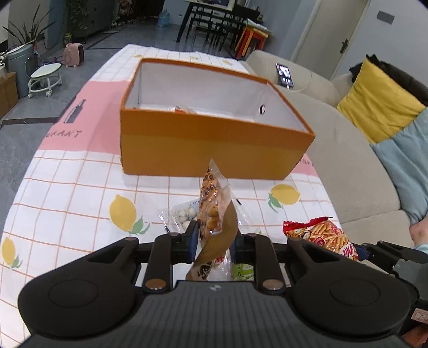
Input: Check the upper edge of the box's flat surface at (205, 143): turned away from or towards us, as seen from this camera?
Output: towards us
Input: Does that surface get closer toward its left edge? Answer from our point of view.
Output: yes
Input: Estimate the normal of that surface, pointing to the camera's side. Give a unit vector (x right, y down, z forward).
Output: x=0.17, y=0.76, z=-0.62
